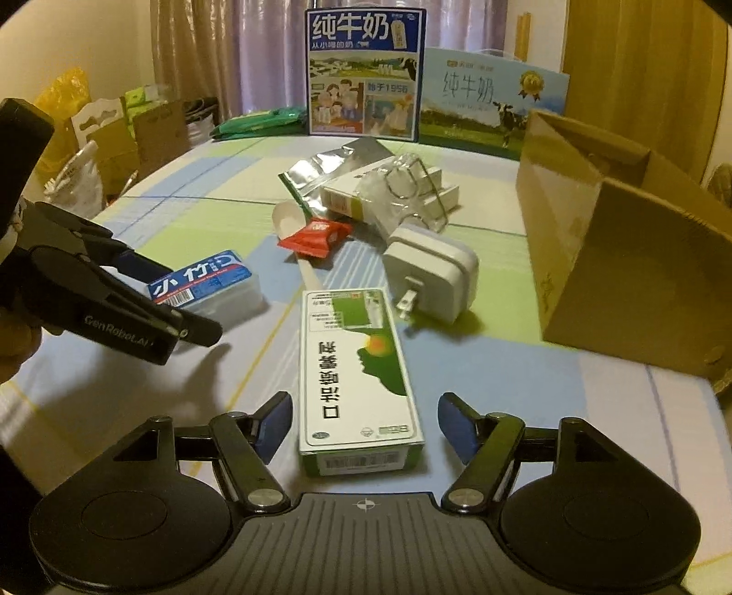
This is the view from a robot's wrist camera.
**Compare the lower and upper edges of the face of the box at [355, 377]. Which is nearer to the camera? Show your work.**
Normal (right, down, forward): (0.01, -0.78, -0.63)
Result: The lower edge

